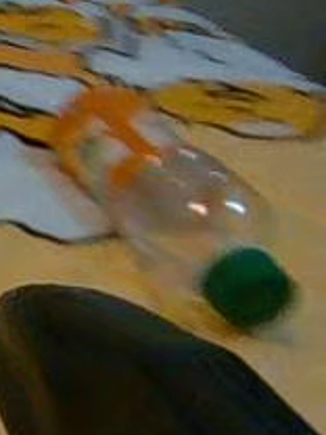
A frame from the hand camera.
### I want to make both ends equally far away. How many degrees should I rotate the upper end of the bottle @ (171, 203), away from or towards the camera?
turn it 45° towards the camera

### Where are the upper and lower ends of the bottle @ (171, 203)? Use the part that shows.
(75, 100) and (278, 316)

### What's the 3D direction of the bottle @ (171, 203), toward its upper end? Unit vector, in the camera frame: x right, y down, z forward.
[-0.45, -0.58, 0.68]

